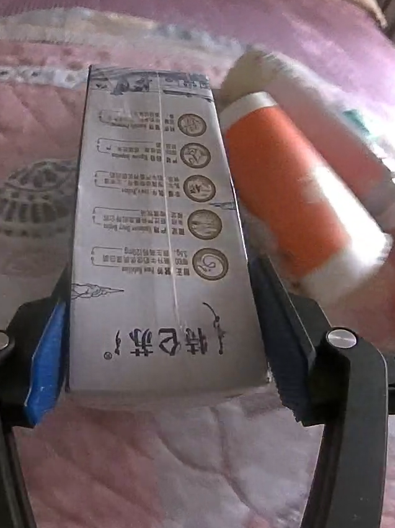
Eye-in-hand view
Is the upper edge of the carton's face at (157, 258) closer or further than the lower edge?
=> Further
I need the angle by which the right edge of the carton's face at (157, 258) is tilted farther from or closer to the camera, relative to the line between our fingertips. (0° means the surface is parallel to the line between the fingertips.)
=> Farther by 5°
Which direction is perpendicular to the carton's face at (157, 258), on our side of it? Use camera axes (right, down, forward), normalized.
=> [0.16, -0.39, -0.90]
